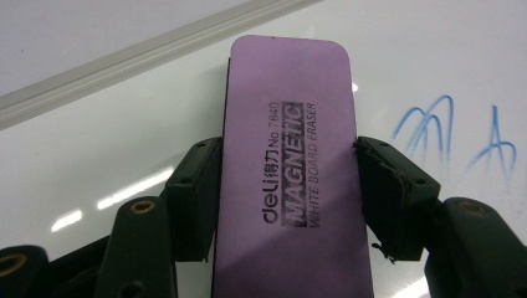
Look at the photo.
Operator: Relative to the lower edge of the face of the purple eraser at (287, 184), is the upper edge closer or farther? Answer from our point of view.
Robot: Farther.
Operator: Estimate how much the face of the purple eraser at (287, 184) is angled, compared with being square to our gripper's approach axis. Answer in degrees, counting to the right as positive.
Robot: 4
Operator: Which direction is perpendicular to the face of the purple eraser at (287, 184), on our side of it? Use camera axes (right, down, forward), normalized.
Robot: x=0.06, y=-0.35, z=-0.94
